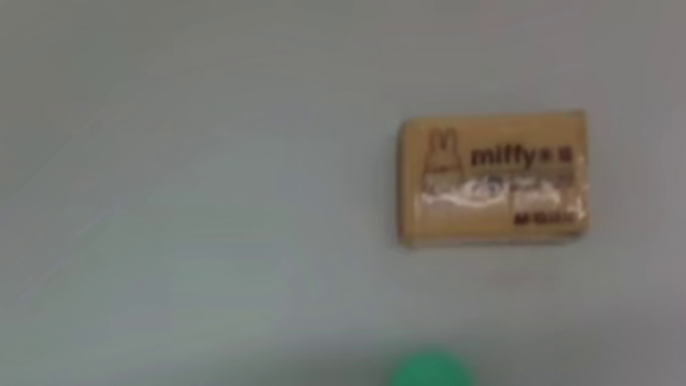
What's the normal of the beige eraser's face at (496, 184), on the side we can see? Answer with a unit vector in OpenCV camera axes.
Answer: x=0.00, y=-0.16, z=-0.99
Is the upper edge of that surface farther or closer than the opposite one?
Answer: Farther
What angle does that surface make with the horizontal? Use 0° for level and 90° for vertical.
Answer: 6°
